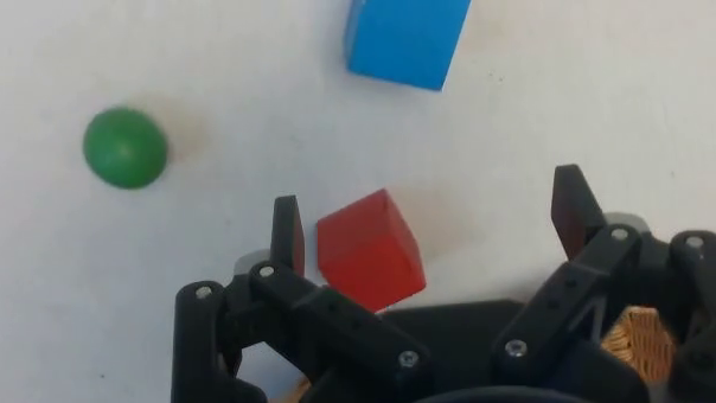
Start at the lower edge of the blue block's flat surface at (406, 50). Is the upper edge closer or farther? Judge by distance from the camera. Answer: closer
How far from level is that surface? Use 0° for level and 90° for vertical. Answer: 6 degrees
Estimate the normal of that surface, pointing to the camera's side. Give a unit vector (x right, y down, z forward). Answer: x=0.04, y=0.59, z=-0.81
